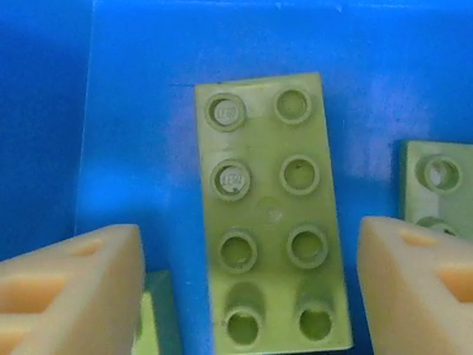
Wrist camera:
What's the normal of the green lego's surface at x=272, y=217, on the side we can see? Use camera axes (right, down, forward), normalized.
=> [-0.10, 0.11, -0.99]
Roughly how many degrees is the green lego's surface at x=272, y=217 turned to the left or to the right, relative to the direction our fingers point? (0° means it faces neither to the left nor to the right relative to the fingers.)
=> left by 5°
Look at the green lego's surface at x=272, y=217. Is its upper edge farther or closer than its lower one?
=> closer
